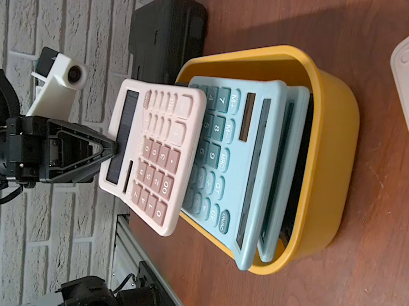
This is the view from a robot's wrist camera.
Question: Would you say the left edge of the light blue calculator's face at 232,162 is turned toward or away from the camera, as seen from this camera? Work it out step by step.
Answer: Normal (right, down, forward): x=-0.87, y=-0.10, z=-0.48
Result: Away

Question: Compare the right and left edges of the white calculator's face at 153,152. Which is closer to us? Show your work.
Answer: Normal (right, down, forward): x=-0.78, y=-0.15, z=-0.61
Result: Right

